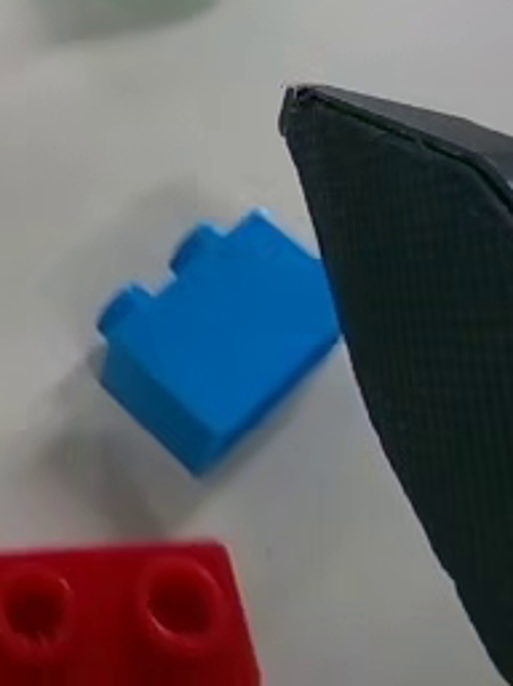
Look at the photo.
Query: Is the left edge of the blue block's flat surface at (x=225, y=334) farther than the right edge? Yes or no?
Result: no
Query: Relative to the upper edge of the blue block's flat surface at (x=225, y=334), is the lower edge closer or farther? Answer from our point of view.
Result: closer
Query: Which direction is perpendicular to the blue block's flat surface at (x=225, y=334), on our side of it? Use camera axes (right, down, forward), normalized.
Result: (0.20, -0.45, -0.87)
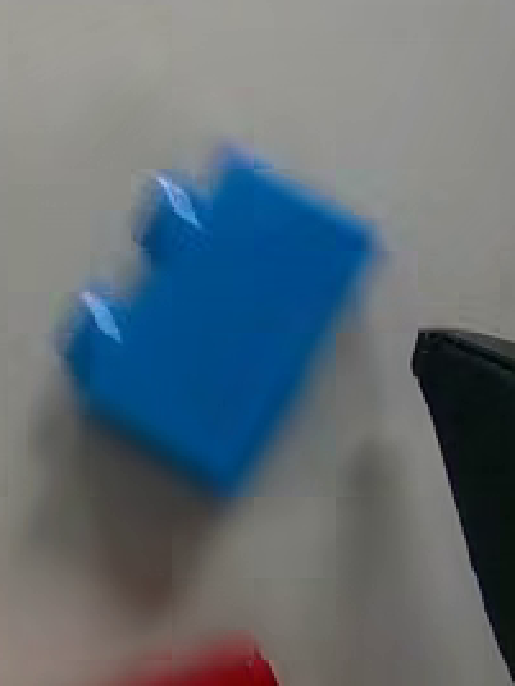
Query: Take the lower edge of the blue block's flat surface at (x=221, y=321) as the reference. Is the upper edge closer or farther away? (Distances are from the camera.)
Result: farther away
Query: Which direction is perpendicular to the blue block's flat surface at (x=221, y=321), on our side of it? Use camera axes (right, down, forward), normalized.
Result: (0.08, -0.25, -0.97)
